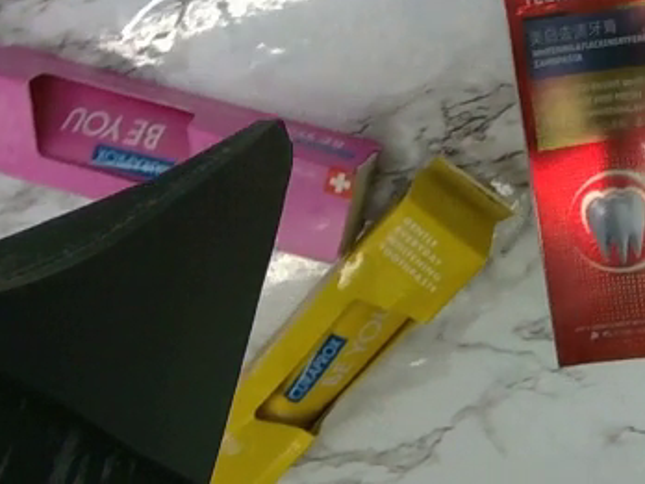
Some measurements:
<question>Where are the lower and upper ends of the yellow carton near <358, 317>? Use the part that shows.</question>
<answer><209, 480> and <481, 182></answer>
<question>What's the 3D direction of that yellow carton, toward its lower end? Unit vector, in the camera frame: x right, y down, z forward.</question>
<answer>x=-0.58, y=0.66, z=0.48</answer>
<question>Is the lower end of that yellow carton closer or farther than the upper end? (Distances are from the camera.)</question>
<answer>farther</answer>
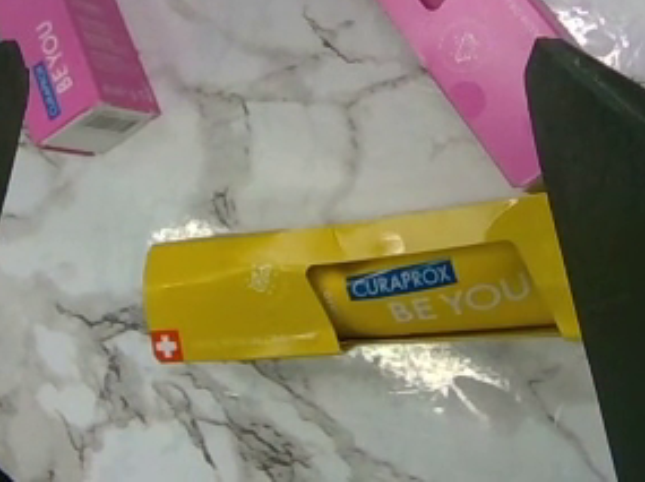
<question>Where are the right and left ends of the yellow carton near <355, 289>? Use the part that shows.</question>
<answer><565, 262> and <146, 314></answer>
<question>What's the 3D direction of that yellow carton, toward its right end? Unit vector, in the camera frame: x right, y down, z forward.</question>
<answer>x=0.95, y=-0.13, z=-0.29</answer>
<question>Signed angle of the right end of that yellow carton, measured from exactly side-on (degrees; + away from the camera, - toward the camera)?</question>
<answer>-16</answer>
